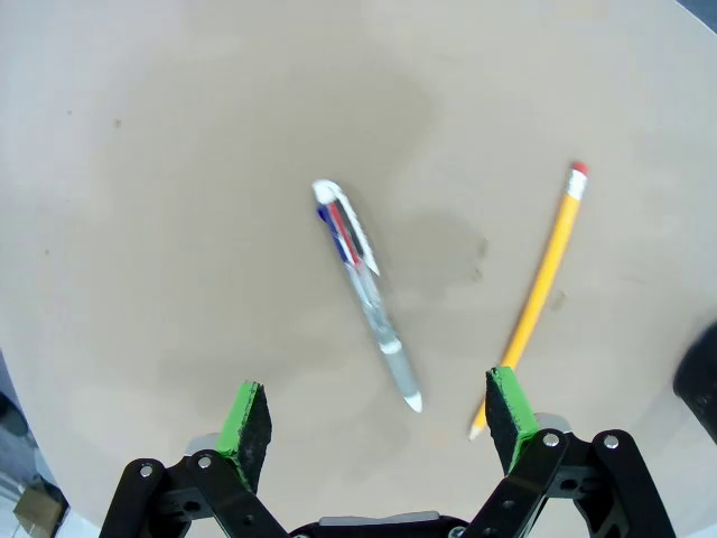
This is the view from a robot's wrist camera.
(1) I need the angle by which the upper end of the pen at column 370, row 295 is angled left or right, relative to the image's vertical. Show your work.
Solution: Ends: upper column 325, row 177; lower column 415, row 413
Result: Left by 21°.
